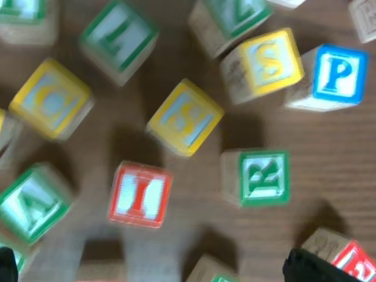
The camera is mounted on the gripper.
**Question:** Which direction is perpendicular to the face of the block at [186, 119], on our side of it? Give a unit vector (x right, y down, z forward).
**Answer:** [0.21, -0.06, -0.98]

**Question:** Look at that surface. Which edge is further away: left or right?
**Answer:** The right edge.

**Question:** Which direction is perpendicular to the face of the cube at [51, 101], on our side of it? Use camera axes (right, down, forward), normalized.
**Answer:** [0.24, -0.03, -0.97]

